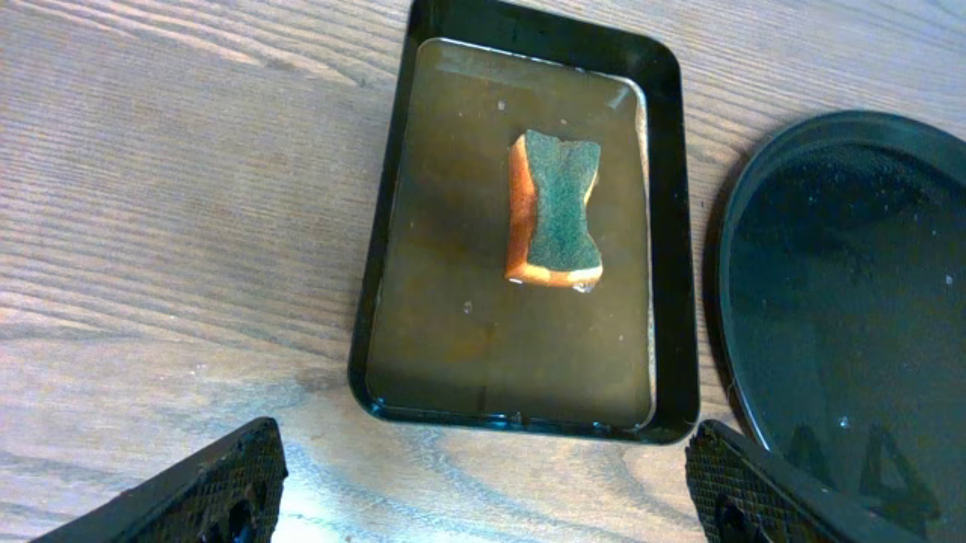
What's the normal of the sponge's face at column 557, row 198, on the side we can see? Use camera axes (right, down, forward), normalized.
(0.16, -0.31, -0.94)
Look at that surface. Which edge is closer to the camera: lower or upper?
Lower.
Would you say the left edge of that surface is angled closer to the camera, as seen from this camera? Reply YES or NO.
YES
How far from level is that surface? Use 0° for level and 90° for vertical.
2°.
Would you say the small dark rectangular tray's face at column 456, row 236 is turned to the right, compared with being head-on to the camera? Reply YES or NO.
YES
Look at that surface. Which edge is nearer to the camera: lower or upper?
Lower.
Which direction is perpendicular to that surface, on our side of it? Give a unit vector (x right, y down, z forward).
(0.20, -0.29, -0.93)
